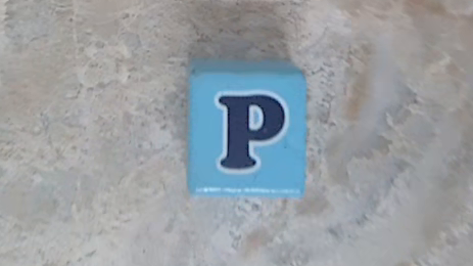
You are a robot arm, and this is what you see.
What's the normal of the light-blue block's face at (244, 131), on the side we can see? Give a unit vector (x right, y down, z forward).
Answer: [0.05, 0.21, -0.98]
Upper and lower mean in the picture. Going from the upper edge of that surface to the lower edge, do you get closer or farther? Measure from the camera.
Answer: Farther.
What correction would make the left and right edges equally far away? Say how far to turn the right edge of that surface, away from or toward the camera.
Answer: Turn it toward the camera by 4°.
